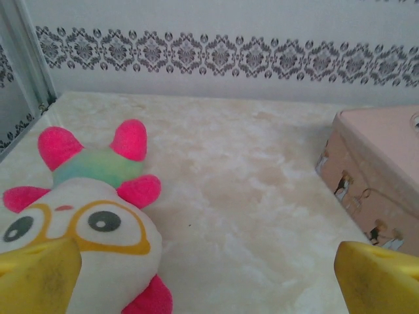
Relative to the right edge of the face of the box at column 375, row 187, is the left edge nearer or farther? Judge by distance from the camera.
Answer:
farther
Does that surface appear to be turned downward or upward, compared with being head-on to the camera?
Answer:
downward
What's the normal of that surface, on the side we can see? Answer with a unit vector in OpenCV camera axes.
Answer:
[-0.97, 0.13, -0.19]
